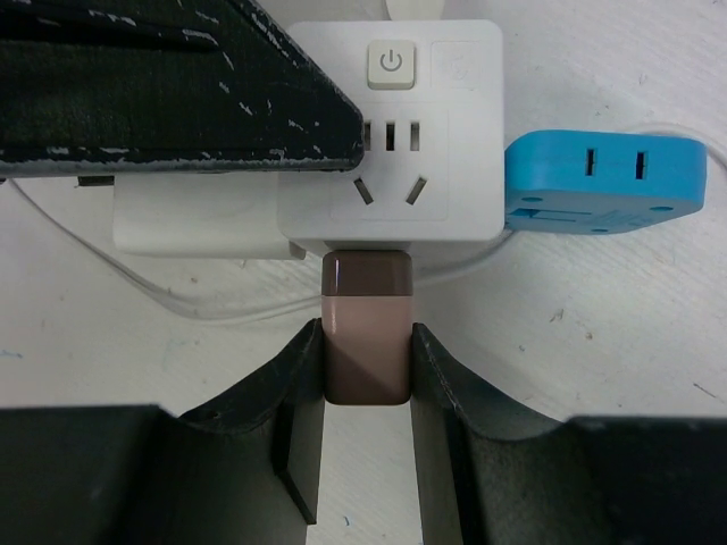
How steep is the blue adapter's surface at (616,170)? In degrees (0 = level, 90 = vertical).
6 deg
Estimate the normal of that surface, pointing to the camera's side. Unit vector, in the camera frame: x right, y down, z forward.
(-0.17, 0.05, -0.98)
